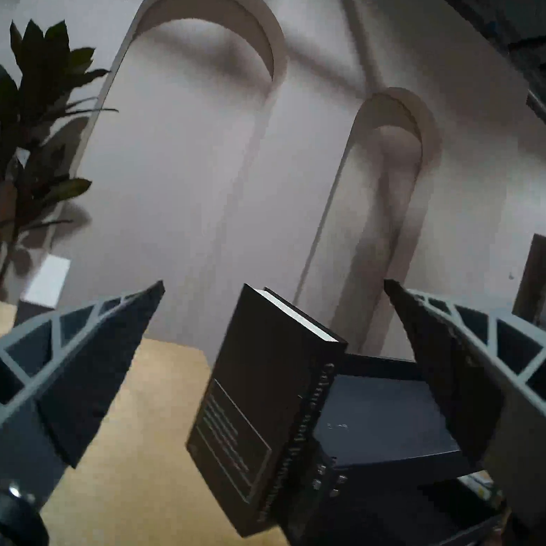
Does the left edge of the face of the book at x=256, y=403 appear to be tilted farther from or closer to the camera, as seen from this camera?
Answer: farther from the camera
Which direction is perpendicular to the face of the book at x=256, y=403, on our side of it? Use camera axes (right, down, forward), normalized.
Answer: (-0.76, -0.18, -0.62)
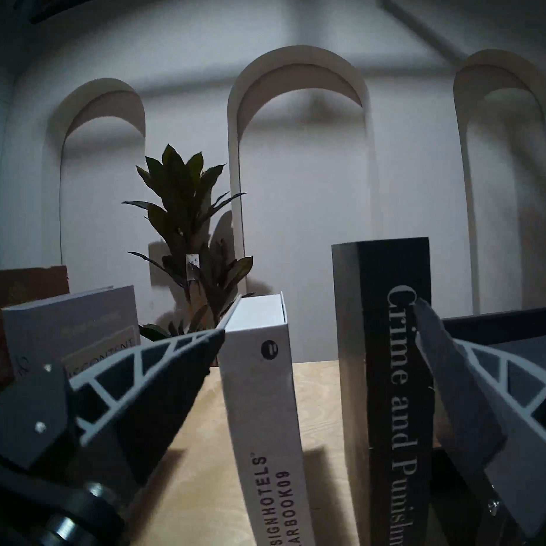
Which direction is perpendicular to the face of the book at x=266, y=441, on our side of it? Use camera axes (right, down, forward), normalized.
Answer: (0.00, 0.07, -1.00)
